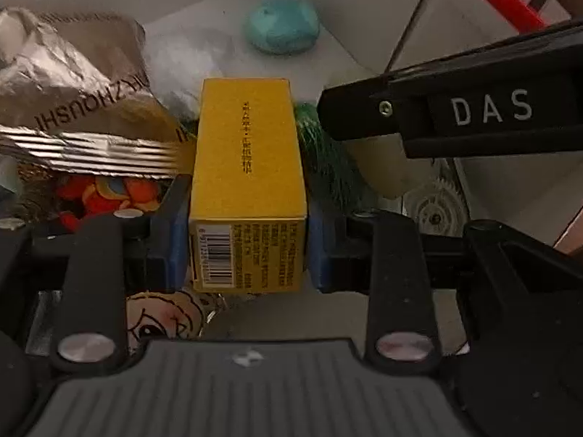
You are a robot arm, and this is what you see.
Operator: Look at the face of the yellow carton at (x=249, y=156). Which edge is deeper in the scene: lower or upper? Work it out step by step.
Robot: Normal (right, down, forward): [0.06, -0.69, -0.72]
Result: upper
